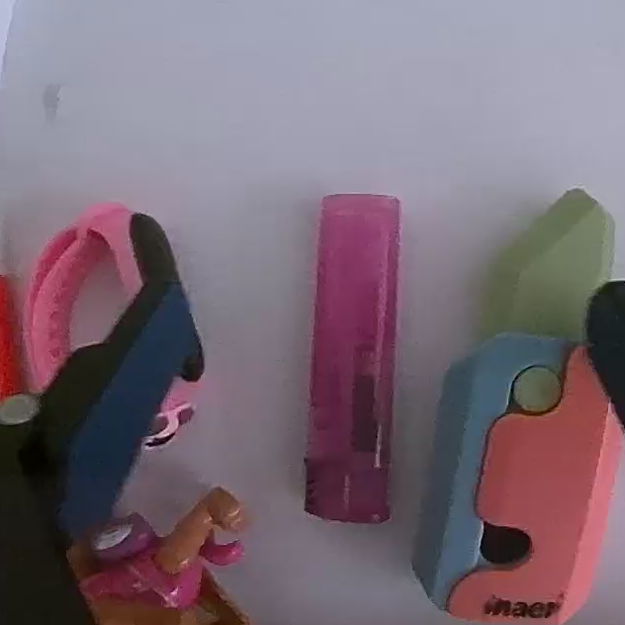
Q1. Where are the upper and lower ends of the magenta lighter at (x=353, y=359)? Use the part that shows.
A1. (x=357, y=194) and (x=351, y=522)

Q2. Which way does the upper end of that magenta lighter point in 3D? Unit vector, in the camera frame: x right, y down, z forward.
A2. x=0.04, y=-1.00, z=0.00

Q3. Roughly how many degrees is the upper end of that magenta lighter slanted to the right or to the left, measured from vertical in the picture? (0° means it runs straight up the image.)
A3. 1 degree to the right

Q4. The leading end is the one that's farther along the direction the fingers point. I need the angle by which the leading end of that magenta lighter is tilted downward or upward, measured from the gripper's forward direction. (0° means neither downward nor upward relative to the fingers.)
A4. 57 degrees upward

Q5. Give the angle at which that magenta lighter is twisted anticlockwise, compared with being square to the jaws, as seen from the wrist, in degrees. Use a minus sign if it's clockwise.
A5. -1

